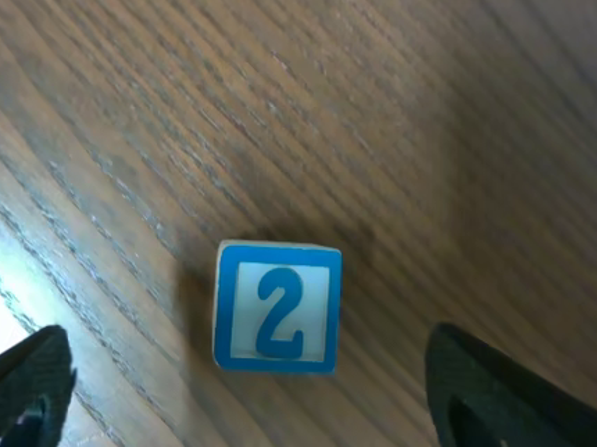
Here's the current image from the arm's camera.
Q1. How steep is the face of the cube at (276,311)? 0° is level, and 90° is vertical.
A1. 6 degrees

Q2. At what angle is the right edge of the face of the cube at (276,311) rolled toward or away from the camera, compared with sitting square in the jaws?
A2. away from the camera by 3 degrees

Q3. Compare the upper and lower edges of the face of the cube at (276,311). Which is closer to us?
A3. the upper edge

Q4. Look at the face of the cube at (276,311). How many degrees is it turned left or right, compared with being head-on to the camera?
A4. right by 7 degrees

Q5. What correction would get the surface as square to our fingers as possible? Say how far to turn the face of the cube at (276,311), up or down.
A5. turn it down by 22 degrees

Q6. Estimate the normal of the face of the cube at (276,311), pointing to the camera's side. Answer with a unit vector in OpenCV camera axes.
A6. [0.17, 0.10, -0.98]

